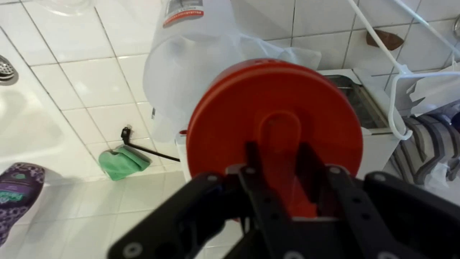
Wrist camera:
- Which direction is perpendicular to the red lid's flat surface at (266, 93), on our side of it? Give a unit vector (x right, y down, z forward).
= x=0.03, y=0.40, z=-0.91
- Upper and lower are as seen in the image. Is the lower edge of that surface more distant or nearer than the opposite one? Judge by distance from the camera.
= more distant
